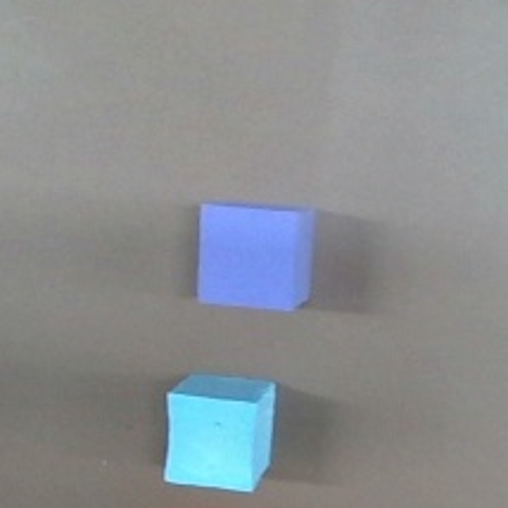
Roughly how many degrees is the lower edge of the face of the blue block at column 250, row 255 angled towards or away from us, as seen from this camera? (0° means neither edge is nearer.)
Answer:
Away from us by 6 degrees
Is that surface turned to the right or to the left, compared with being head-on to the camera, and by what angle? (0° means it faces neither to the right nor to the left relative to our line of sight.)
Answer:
To the left by 13 degrees
